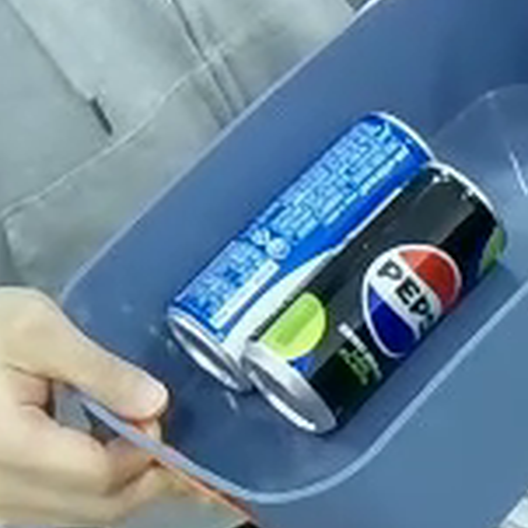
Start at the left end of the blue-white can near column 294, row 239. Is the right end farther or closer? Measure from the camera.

farther

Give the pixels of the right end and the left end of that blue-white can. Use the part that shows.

column 409, row 129 and column 184, row 352

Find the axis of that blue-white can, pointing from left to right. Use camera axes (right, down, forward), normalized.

x=0.68, y=-0.68, z=0.26

